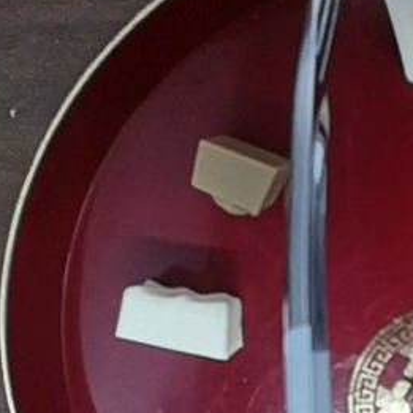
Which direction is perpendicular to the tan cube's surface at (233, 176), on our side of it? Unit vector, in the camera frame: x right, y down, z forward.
x=-0.41, y=0.20, z=-0.89

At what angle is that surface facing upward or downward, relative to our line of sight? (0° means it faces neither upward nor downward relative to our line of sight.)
9 degrees down

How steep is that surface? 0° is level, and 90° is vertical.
9 degrees

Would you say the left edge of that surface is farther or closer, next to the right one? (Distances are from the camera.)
farther

